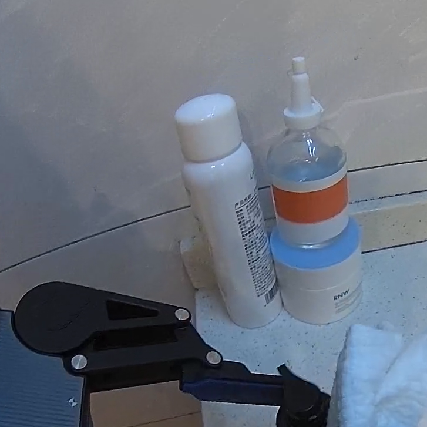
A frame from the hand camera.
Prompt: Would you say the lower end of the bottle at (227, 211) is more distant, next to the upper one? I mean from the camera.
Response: Yes.

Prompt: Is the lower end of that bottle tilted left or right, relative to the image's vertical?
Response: Right.

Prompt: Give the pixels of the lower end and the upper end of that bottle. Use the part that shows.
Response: (263, 325) and (196, 97)

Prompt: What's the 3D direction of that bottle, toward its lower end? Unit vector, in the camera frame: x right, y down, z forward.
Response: (0.27, 0.79, 0.54)

